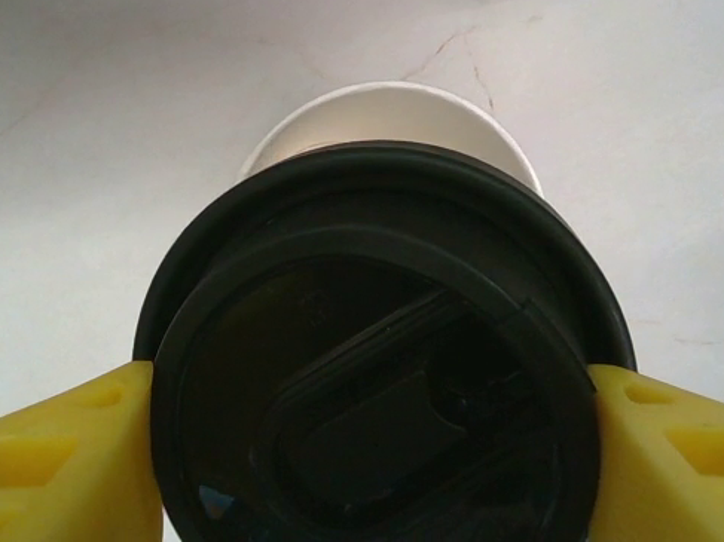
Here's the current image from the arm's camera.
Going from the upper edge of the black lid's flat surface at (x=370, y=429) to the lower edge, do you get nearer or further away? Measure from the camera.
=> Further away
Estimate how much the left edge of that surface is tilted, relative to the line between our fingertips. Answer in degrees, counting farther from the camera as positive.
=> 6
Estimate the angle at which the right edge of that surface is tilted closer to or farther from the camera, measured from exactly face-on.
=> Closer by 7 degrees
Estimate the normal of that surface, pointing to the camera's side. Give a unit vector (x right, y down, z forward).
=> (-0.12, 0.26, -0.96)
